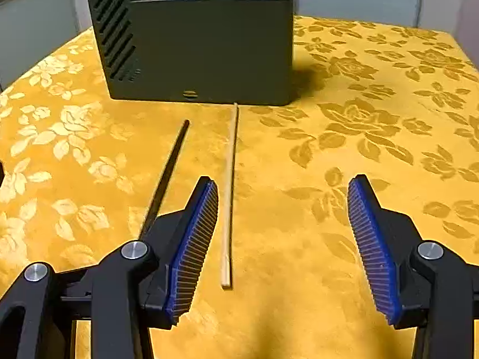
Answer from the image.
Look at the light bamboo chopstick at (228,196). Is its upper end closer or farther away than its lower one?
Farther away
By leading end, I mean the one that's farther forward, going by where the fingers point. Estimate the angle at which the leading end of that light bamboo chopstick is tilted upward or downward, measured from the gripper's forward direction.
Upward by 17 degrees
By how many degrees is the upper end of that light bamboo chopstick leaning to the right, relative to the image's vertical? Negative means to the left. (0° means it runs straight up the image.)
3
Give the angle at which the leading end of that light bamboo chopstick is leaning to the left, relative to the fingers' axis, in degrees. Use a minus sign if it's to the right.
4
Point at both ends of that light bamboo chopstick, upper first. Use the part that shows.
(235,103) and (225,288)
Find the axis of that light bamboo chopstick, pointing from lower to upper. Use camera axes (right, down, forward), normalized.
(0.03, -0.71, 0.71)
